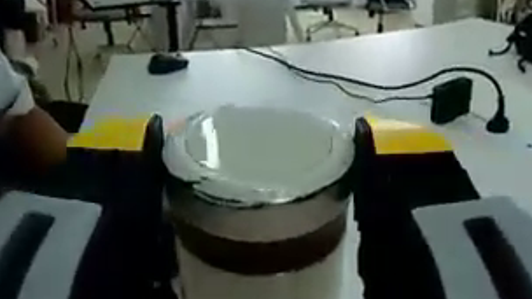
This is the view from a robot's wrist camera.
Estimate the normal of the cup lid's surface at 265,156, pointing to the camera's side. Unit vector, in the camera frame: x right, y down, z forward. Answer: [0.01, -0.76, -0.65]
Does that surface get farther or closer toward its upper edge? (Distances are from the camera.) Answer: farther
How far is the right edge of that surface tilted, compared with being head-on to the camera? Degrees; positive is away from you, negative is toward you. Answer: 1
